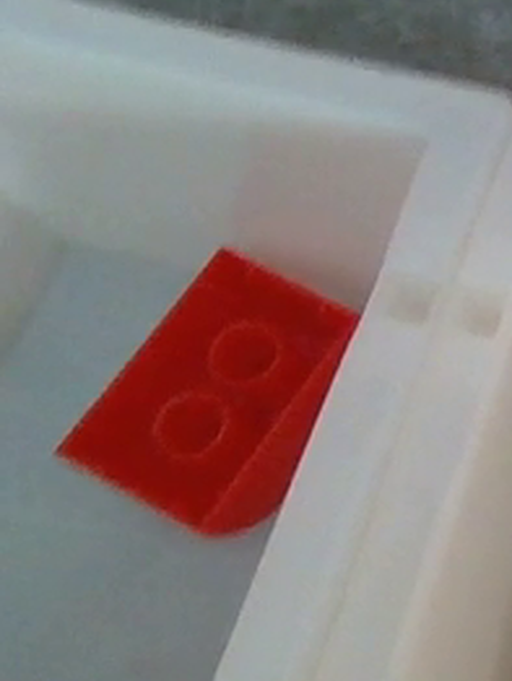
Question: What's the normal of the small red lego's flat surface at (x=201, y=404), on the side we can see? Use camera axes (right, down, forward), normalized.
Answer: (-0.31, -0.35, -0.89)

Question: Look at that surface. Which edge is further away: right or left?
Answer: the left edge

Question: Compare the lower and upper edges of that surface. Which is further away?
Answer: the upper edge

